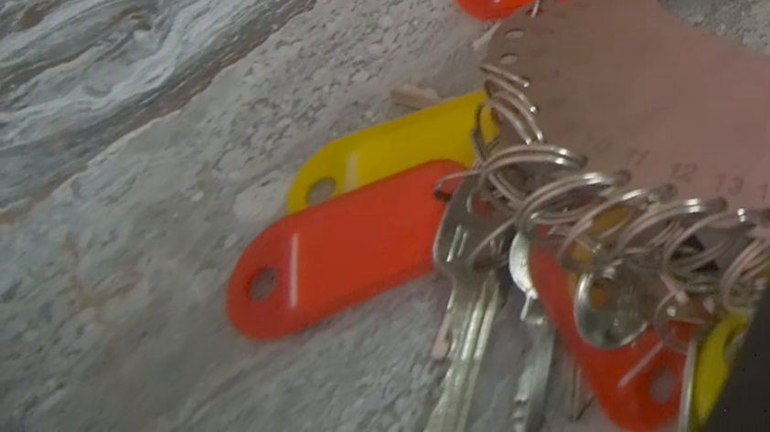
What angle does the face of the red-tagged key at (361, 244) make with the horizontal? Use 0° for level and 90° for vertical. 7°
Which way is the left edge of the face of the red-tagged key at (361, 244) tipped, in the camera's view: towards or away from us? Away
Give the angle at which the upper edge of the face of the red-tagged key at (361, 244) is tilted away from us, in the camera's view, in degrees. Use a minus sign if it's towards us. 14
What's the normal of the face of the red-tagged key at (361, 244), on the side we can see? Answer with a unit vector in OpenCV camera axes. [-0.29, -0.25, -0.93]
